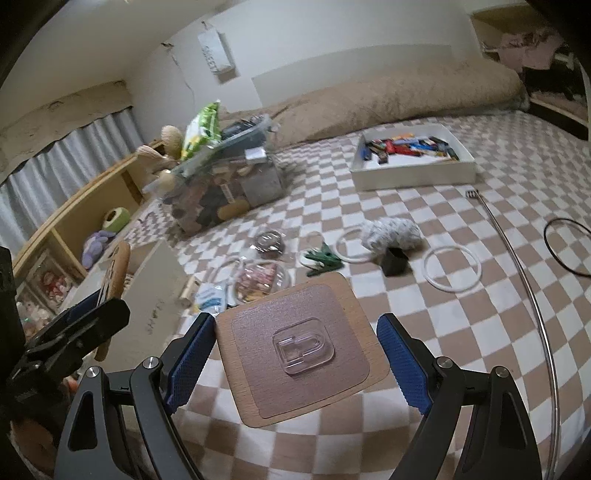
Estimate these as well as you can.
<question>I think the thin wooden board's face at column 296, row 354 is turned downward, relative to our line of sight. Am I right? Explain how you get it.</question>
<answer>Normal (right, down, forward): (-0.12, -0.61, -0.78)
Result: no</answer>
